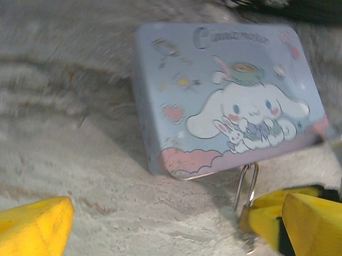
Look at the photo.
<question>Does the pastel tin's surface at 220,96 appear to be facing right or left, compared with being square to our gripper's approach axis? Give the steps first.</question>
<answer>Normal (right, down, forward): [0.27, -0.21, -0.94]
Fingers: [0.02, -0.43, 0.90]
Result: right</answer>
